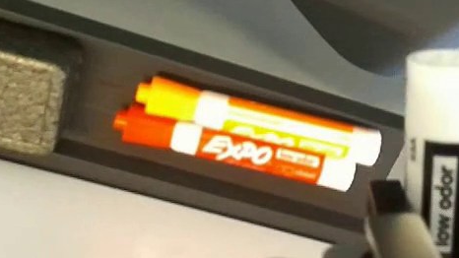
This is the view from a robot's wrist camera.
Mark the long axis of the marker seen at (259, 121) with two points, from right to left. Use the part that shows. (379, 151) and (136, 91)
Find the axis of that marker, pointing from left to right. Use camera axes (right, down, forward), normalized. (0.97, 0.24, 0.09)
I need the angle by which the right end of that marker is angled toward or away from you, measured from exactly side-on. Away from me by 7 deg.
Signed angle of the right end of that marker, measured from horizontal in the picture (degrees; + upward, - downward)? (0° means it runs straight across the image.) -14
